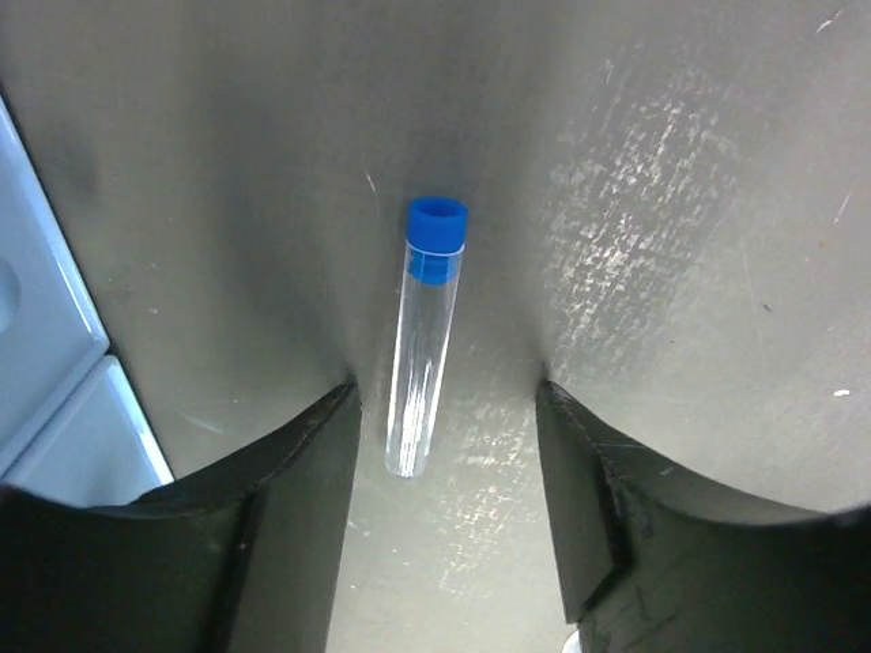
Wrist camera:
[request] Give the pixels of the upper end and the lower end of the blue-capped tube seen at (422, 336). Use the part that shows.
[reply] (441, 197) and (403, 477)
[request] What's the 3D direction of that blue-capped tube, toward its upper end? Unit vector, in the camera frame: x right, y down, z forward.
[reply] [0.12, -0.78, -0.62]
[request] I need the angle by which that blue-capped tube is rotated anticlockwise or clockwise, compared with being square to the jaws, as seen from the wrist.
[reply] clockwise by 8°
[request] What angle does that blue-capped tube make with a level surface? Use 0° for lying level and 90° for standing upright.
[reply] 5°
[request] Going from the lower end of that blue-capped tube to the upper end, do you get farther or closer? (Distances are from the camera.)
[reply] closer
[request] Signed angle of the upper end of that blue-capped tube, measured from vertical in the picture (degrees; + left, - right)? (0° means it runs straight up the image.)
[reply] -8
